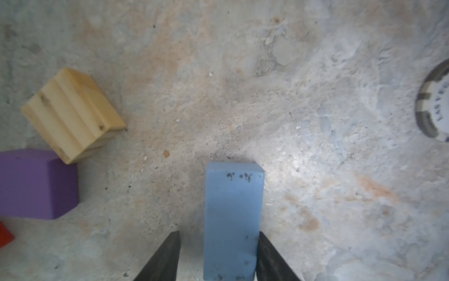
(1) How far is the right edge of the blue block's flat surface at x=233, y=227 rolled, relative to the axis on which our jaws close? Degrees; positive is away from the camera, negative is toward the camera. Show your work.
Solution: Normal (right, down, forward): (0.03, 0.11, -0.99)
Line between the fingertips: (1.00, 0.00, 0.06)
Result: -2
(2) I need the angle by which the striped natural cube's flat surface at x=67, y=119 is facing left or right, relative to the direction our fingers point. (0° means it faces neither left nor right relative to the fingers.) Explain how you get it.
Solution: Normal (right, down, forward): (0.05, 0.13, -0.99)
Fingers: (-0.06, -0.40, 0.91)
Result: left by 1 deg
